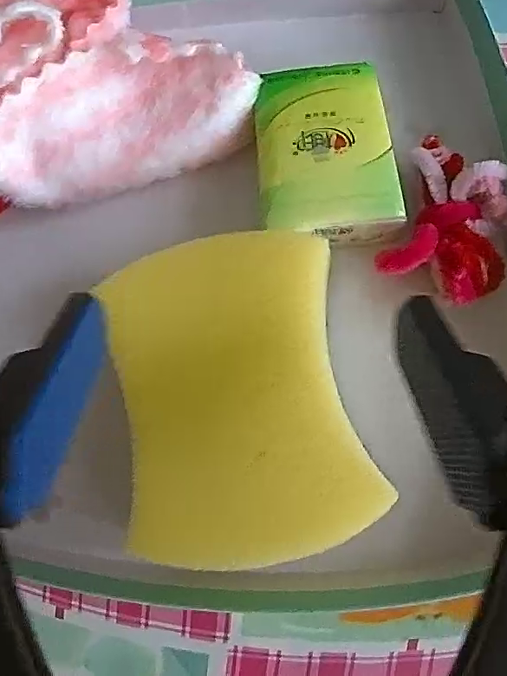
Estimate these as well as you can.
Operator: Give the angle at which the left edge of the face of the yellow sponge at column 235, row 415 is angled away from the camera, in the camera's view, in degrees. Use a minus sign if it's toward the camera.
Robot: 10
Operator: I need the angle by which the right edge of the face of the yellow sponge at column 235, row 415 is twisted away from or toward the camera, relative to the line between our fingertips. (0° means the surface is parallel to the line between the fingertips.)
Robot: toward by 9 degrees
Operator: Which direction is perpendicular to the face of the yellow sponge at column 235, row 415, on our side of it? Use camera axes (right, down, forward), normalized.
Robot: x=-0.14, y=-0.15, z=-0.98
